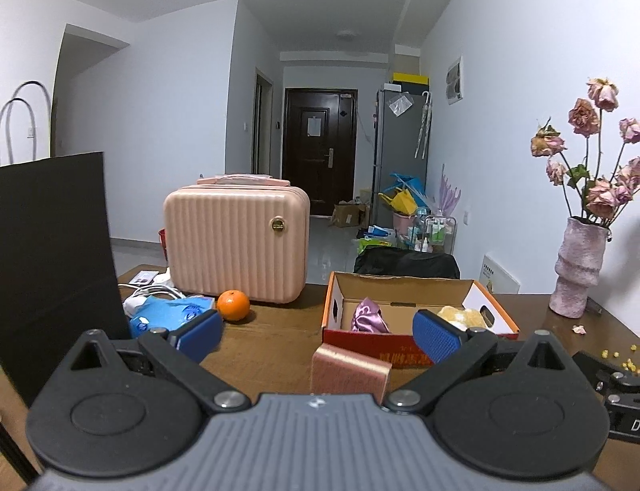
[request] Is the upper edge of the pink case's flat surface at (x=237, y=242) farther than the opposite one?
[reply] No.
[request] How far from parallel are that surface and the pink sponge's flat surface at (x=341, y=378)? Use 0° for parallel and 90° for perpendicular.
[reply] 23 degrees.
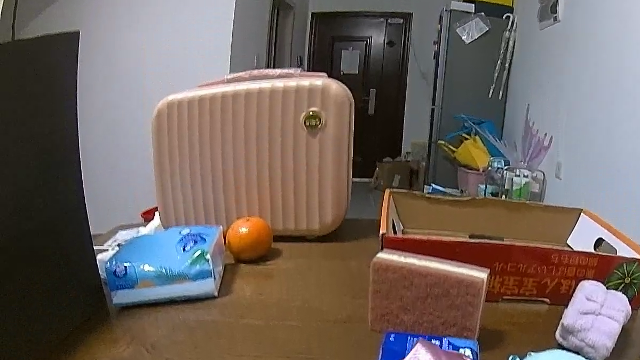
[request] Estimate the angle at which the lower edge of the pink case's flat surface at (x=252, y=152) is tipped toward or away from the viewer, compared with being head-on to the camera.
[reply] Away by 7 degrees.
